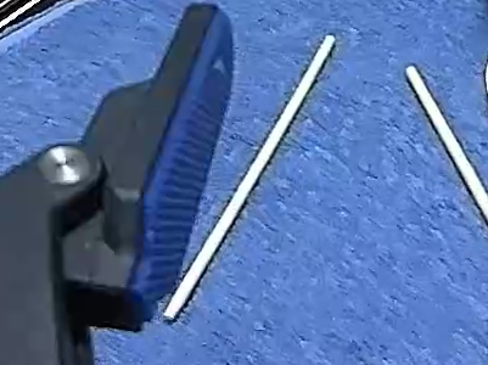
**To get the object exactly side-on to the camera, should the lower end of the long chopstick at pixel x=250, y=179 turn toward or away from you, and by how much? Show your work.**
Ends: lower x=166, y=320; upper x=332, y=35
Axis, upper to lower (right, down, forward): x=-0.44, y=0.77, z=-0.47
Result: turn it 30° away from me

